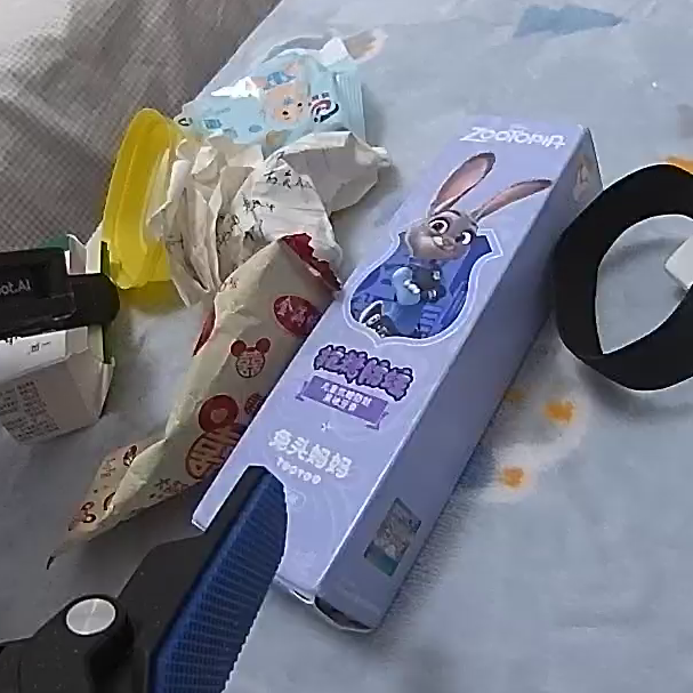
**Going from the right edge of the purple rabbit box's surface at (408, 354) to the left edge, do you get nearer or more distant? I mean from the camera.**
more distant

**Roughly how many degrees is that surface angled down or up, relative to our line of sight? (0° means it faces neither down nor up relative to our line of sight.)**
37° up

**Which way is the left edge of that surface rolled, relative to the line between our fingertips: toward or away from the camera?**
away from the camera

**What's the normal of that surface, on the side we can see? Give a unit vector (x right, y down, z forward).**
(-0.41, -0.57, -0.71)

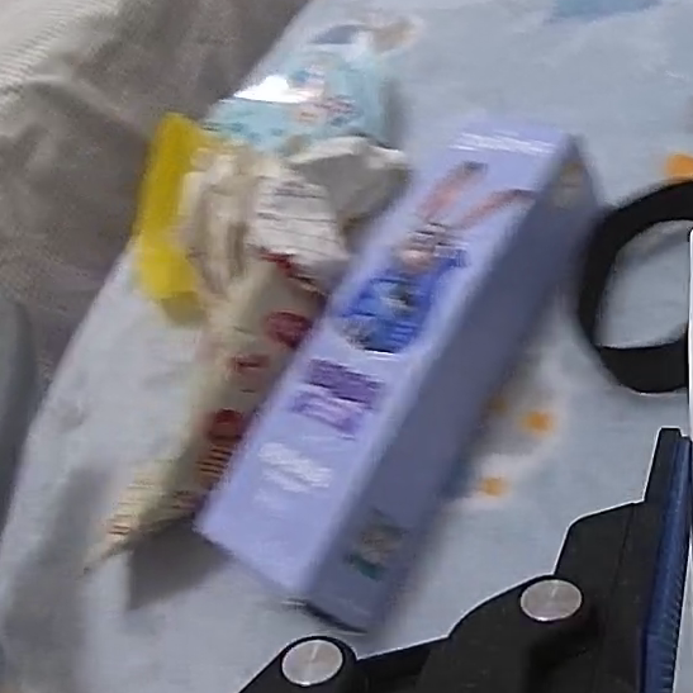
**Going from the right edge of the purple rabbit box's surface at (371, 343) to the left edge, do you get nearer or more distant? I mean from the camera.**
more distant

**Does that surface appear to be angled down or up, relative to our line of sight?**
up

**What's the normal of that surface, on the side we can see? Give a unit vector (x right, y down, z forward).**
(-0.52, -0.55, -0.66)

